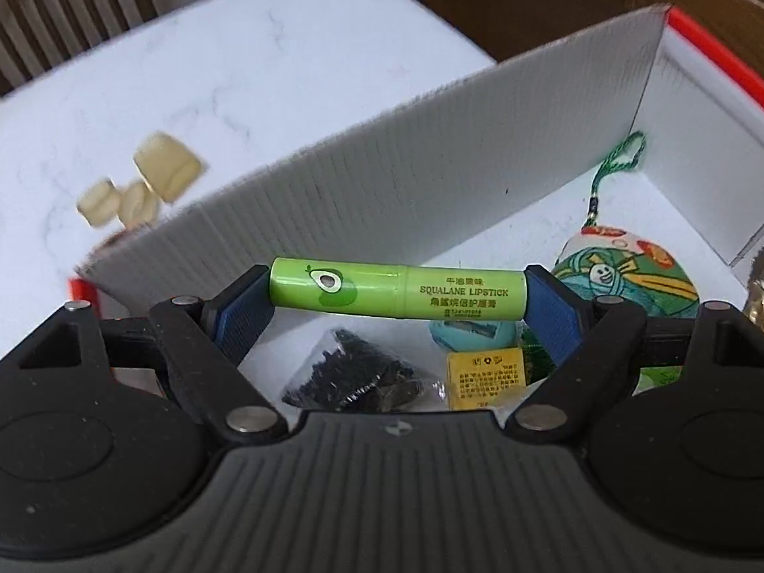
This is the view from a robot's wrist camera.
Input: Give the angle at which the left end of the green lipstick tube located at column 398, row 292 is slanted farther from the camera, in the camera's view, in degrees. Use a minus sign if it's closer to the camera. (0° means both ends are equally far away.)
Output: 0
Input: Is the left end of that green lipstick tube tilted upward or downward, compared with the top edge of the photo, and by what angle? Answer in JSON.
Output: {"direction": "up", "degrees": 4}
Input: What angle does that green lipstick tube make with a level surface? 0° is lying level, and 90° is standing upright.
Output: 6°
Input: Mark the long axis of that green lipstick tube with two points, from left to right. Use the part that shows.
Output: column 270, row 280 and column 526, row 297
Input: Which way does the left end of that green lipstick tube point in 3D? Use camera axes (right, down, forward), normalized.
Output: [-1.00, -0.07, 0.04]
